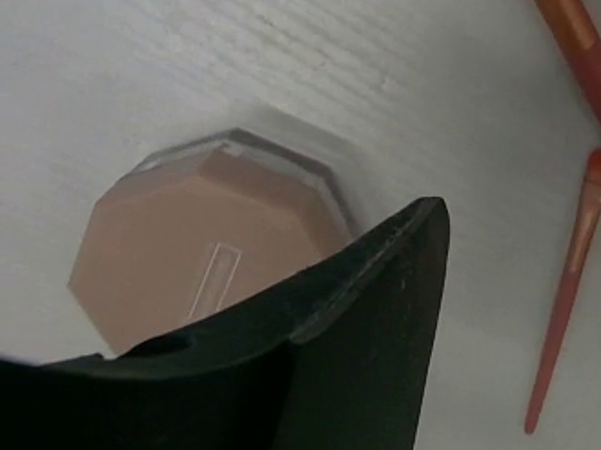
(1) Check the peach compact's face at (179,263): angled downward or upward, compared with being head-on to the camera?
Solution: down
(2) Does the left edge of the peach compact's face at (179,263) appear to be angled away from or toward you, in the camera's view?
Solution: away
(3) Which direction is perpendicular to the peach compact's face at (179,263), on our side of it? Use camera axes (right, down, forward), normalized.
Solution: x=-0.24, y=0.47, z=-0.85
